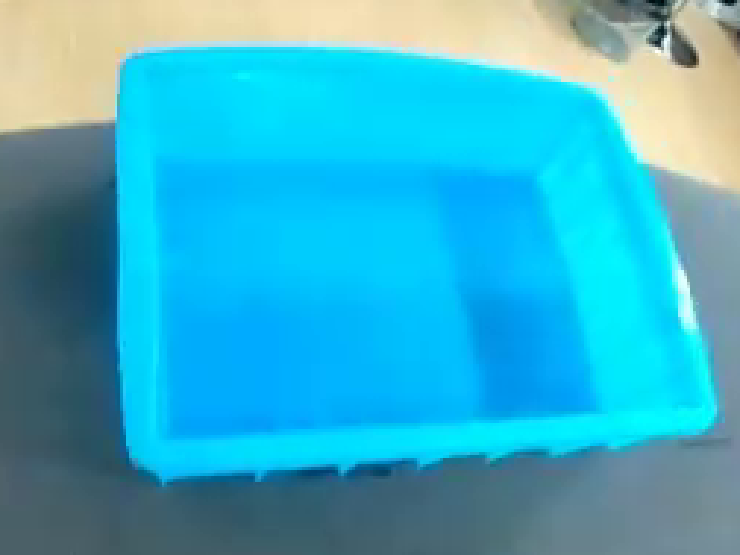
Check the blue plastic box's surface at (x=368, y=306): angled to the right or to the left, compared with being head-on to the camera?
right
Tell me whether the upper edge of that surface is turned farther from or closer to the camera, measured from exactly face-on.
farther
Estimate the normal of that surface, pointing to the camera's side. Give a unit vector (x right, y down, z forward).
[0.27, -0.44, -0.85]
